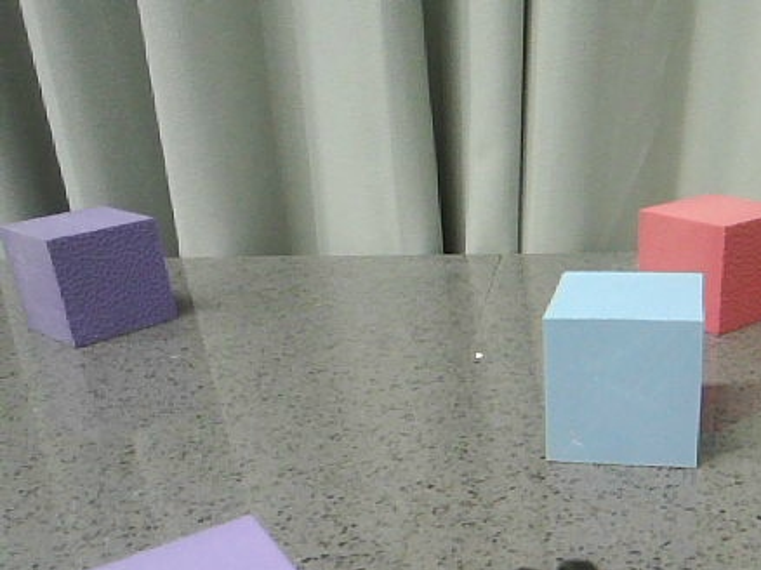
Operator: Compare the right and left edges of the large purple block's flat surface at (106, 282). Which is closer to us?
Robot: left
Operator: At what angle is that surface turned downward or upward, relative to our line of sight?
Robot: down by 8°
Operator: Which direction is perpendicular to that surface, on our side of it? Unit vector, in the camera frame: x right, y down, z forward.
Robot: (0.65, 0.14, -0.74)
